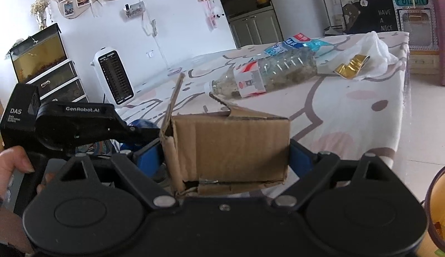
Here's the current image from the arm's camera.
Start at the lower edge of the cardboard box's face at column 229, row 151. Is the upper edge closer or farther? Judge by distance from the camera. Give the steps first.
Normal (right, down, forward): x=0.04, y=0.22, z=-0.97
Result: Closer
